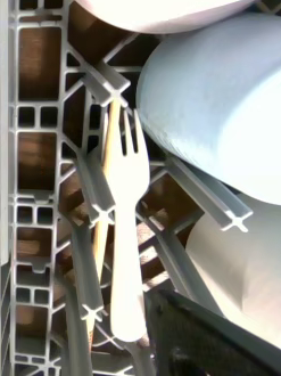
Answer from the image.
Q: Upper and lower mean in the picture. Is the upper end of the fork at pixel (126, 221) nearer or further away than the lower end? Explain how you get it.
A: Ends: upper (128, 109); lower (124, 341)
Axis, lower to upper (right, down, forward): x=0.03, y=-0.91, z=-0.42
Result: nearer
